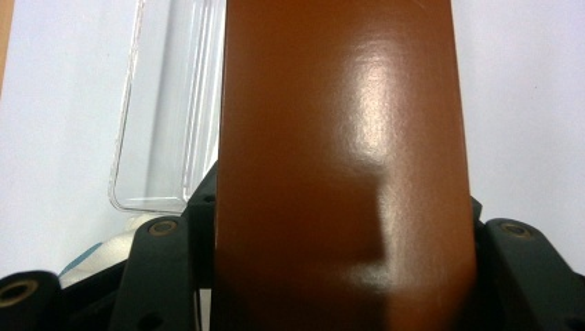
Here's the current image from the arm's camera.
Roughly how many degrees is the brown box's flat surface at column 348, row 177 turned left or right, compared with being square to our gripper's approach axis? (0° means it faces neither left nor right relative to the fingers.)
Left by 2 deg.
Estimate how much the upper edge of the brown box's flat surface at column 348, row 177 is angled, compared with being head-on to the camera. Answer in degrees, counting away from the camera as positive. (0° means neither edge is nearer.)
3
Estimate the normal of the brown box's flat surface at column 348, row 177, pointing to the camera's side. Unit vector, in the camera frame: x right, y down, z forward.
x=-0.03, y=-0.09, z=-1.00
